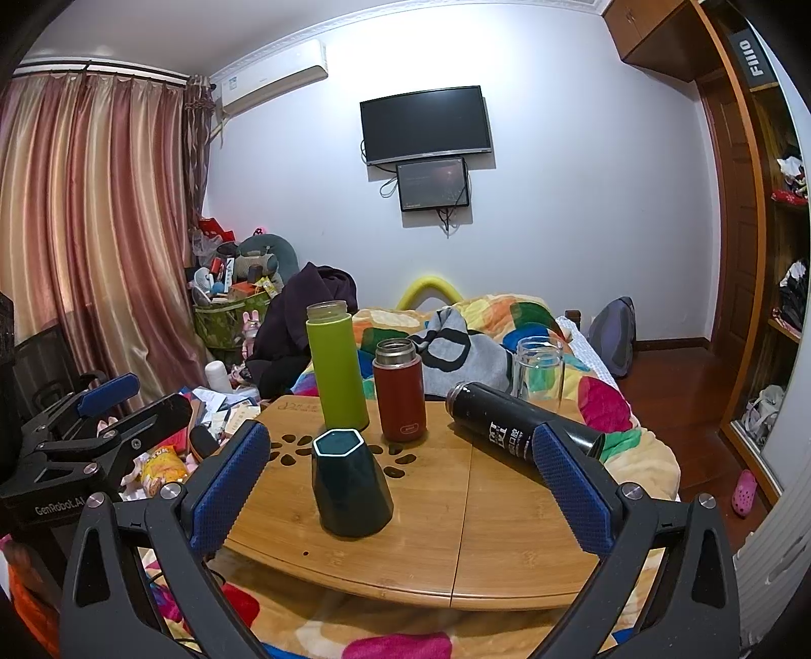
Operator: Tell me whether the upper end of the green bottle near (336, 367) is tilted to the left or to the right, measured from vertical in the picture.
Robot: Left.
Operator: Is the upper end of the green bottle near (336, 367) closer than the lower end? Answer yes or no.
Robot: Yes.
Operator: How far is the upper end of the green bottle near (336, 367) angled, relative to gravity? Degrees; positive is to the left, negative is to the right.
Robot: 0
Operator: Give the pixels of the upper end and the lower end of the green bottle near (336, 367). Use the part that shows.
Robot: (326, 302) and (349, 432)
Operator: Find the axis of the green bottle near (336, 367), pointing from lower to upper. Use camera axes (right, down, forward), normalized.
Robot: x=-0.10, y=-0.96, z=-0.26
